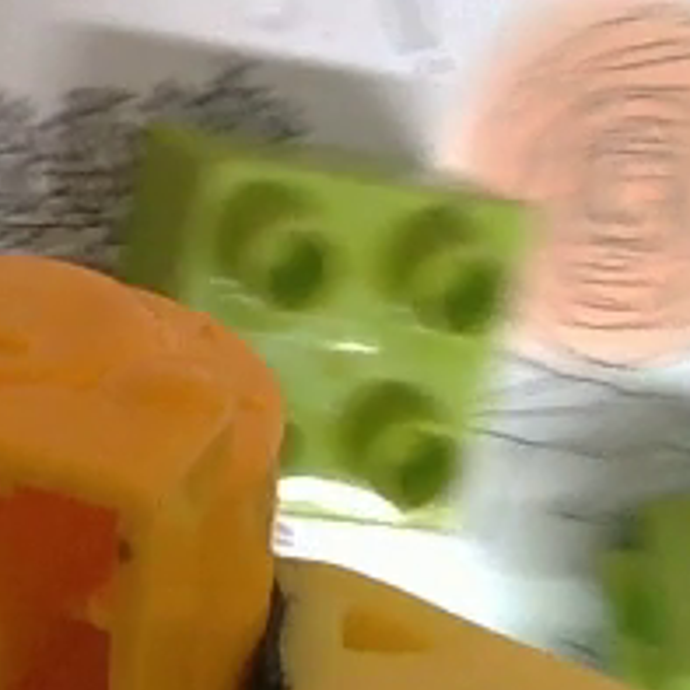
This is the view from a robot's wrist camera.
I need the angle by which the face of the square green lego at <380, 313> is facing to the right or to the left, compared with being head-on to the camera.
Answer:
25 degrees right
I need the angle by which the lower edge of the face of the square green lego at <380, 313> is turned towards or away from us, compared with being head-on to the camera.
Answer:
16 degrees away
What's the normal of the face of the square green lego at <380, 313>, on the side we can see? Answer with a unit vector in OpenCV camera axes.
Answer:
(0.39, 0.27, -0.88)
